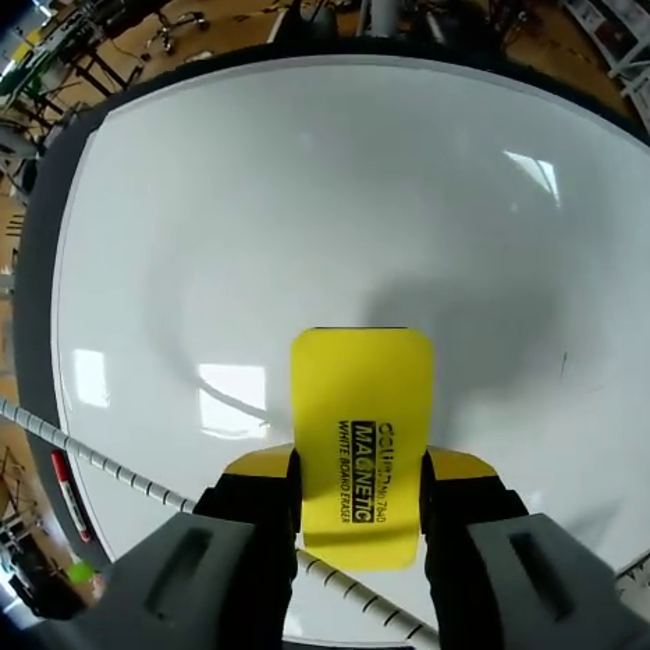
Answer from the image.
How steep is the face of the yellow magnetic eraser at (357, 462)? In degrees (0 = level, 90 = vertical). 2°
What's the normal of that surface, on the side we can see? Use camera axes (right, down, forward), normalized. [-0.15, 0.00, -0.99]
